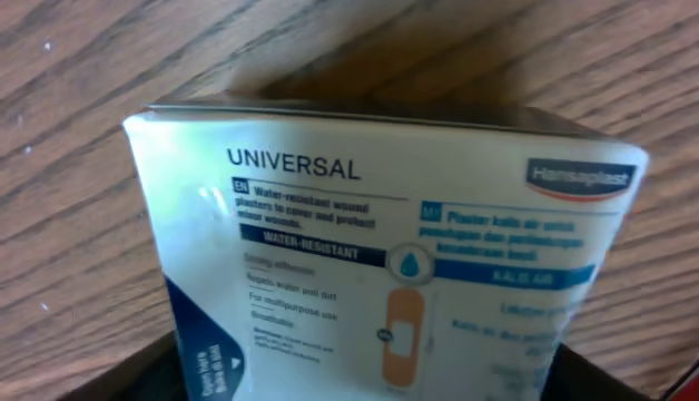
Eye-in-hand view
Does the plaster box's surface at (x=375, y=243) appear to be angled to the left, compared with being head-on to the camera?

Yes.

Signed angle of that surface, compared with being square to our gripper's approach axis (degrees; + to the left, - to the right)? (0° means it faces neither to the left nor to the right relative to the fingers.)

12

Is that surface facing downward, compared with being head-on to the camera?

Yes.

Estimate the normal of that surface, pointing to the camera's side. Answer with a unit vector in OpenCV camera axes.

(-0.22, 0.35, -0.91)

